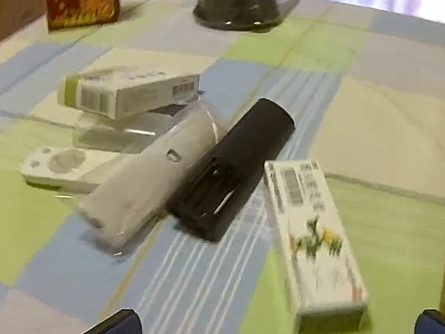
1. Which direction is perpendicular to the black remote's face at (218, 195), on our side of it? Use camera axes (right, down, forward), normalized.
x=0.31, y=-0.60, z=-0.74
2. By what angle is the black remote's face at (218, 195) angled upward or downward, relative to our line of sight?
up by 35°
